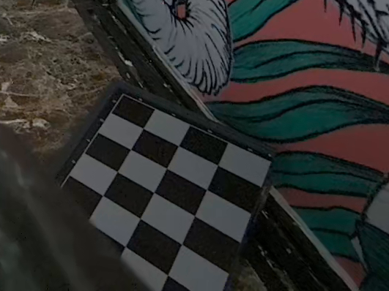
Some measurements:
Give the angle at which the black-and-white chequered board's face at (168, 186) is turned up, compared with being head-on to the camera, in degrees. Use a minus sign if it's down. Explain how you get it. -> Normal (right, down, forward): (0.13, -0.69, -0.71)
Result: 41
